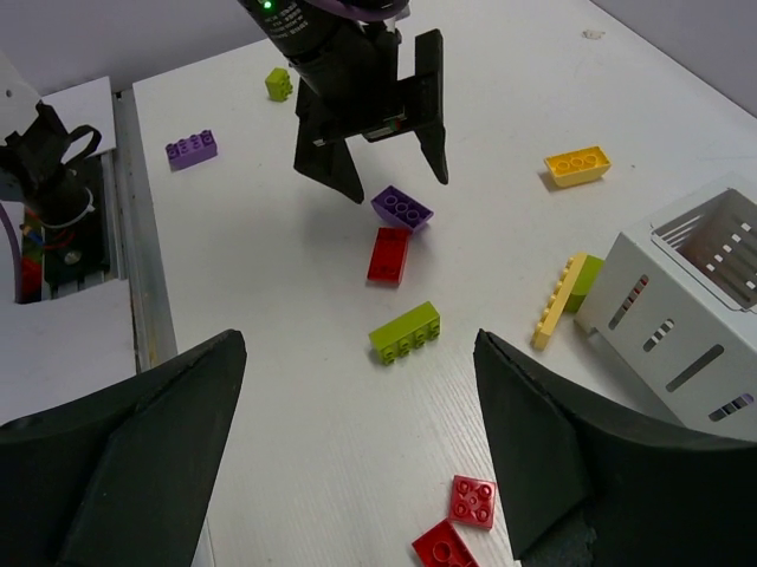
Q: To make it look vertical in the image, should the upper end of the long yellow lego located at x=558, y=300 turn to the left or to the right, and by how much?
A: turn it to the left by 25 deg
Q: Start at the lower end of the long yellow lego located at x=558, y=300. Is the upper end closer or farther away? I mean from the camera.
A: farther away
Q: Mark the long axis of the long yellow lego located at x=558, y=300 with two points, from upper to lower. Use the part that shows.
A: x=581, y=251 and x=535, y=348
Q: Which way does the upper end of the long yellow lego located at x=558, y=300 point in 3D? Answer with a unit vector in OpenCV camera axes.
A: [0.52, -0.76, 0.40]
